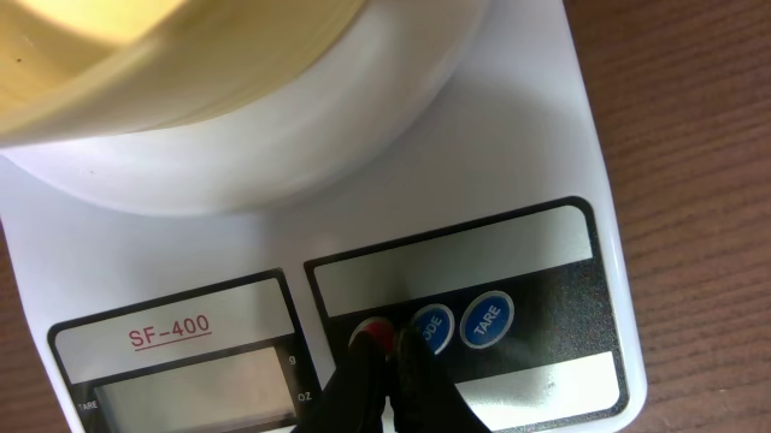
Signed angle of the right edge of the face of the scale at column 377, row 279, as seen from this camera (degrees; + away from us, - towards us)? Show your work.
Normal (right, down, forward): (-0.08, 0.12, -0.99)
Result: -6
